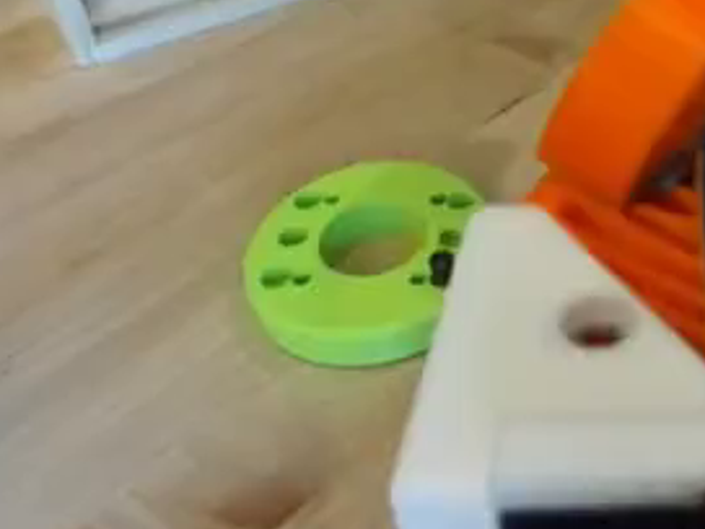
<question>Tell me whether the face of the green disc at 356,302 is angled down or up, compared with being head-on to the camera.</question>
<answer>up</answer>
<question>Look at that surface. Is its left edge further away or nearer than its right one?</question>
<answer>further away</answer>
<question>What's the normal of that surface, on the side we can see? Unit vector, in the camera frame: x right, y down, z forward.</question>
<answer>x=-0.19, y=-0.67, z=-0.72</answer>
